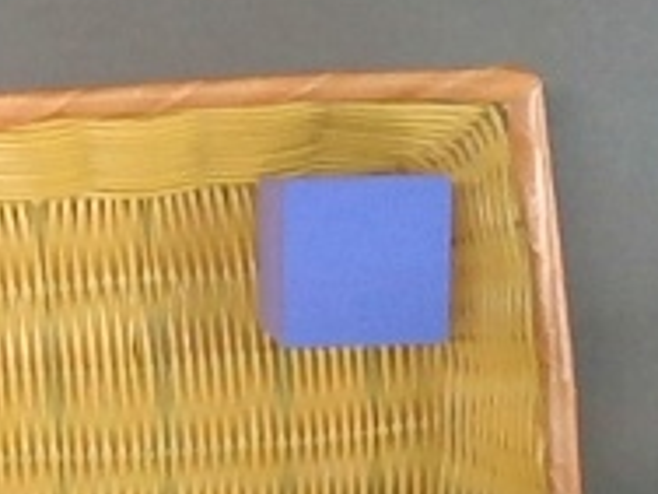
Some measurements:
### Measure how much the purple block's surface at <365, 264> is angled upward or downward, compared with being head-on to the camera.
2° down

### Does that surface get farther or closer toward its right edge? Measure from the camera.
farther

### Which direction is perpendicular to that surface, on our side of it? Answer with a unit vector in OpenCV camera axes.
[0.19, 0.03, -0.98]

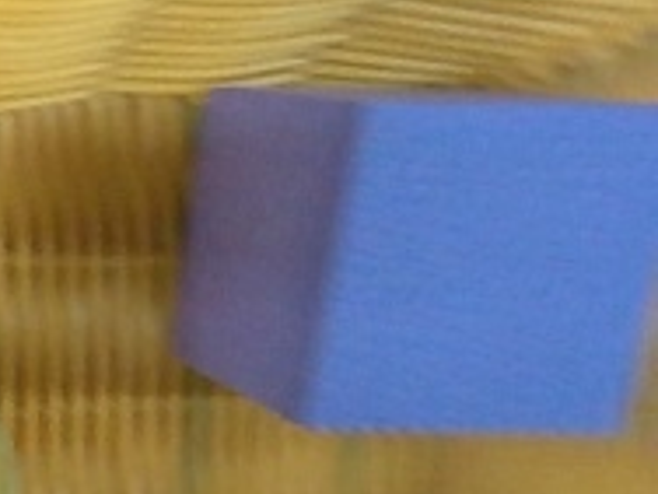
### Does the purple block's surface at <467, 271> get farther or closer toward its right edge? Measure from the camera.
farther

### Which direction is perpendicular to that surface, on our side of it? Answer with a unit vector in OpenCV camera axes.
[0.48, 0.15, -0.87]

